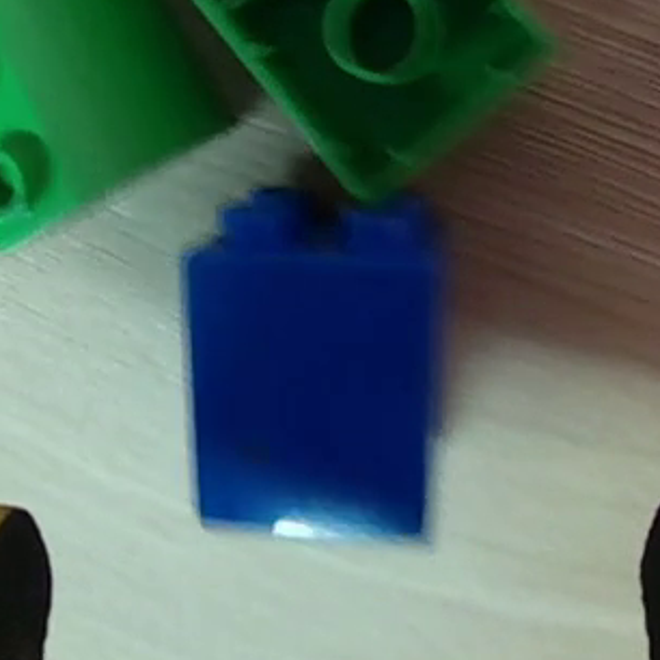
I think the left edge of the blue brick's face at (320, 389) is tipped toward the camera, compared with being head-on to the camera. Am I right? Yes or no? no
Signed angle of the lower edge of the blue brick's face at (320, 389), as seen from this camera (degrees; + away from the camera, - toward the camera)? 19
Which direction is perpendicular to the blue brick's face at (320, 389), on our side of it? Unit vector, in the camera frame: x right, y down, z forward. (-0.15, 0.26, -0.95)
